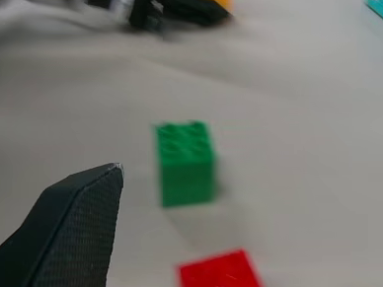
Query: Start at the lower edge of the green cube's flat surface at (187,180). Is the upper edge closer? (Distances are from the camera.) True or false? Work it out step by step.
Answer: Normal (right, down, forward): x=0.18, y=0.65, z=-0.74
Result: true
